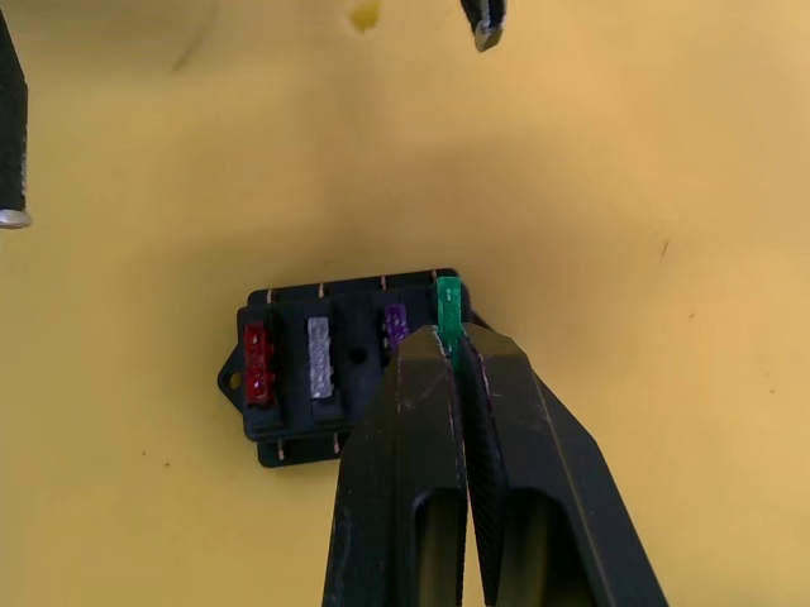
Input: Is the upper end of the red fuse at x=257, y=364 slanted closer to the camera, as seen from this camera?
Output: No
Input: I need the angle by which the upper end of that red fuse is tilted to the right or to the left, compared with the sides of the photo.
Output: 4° left
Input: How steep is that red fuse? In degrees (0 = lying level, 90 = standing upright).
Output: 5°
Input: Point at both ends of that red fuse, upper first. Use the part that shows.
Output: x=255, y=322 and x=260, y=406
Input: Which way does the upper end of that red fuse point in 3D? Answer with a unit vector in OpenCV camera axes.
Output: [-0.15, -0.94, 0.30]
